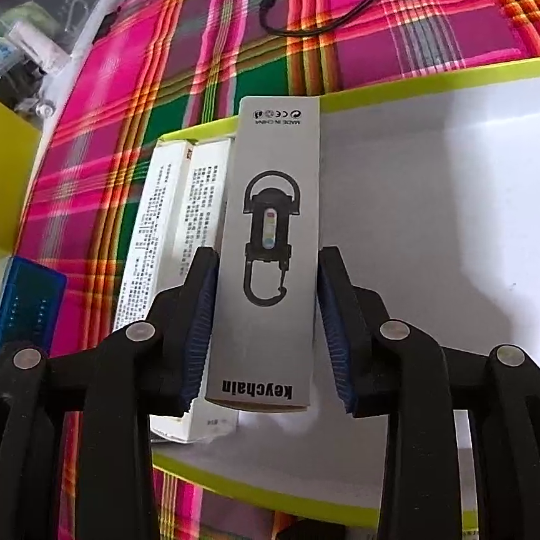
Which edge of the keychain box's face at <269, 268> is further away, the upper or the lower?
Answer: Upper.
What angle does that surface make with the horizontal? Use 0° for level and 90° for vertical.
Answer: 23°.
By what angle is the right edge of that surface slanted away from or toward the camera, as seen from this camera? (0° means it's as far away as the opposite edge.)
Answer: 5° toward.
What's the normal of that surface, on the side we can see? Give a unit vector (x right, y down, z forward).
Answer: (-0.09, -0.28, -0.96)
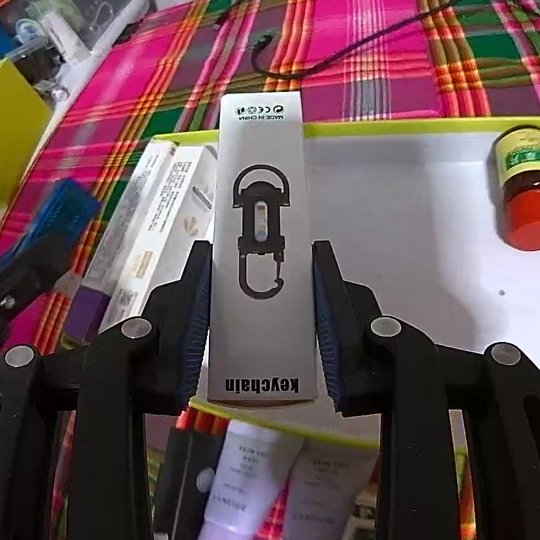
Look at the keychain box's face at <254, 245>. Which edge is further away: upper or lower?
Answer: Upper.
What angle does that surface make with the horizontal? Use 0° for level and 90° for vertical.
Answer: 19°.
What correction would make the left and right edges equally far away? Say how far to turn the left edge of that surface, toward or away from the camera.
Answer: Turn it 5° toward the camera.
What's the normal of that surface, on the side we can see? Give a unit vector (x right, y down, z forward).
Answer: (-0.05, -0.29, -0.95)
